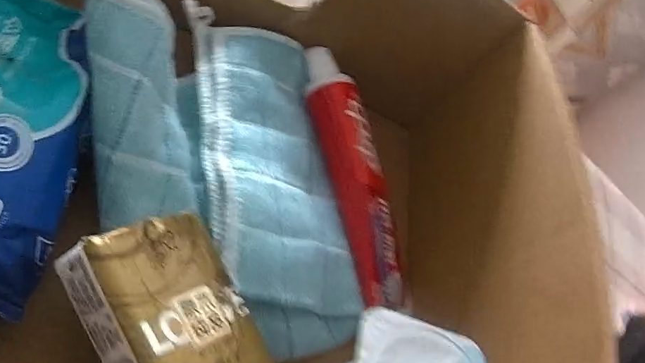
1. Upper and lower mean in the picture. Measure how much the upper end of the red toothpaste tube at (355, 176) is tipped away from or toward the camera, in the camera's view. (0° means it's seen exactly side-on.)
16° away from the camera
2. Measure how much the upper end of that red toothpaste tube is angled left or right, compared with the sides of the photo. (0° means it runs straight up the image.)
16° left
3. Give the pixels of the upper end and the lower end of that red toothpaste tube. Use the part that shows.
(313, 46) and (388, 309)
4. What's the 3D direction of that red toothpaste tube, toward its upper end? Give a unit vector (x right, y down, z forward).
(-0.25, -0.93, 0.26)
